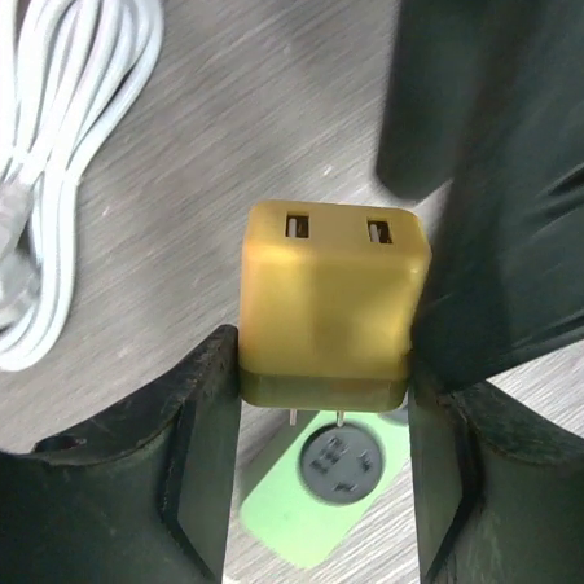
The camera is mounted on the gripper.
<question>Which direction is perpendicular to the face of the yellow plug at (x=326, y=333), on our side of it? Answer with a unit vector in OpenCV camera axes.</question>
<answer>(-0.05, 0.53, -0.85)</answer>
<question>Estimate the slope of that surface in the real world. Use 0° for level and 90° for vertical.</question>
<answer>25°</answer>
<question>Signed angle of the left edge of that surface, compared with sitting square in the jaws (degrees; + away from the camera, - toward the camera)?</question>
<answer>-1</answer>
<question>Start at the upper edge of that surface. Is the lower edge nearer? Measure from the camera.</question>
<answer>nope</answer>
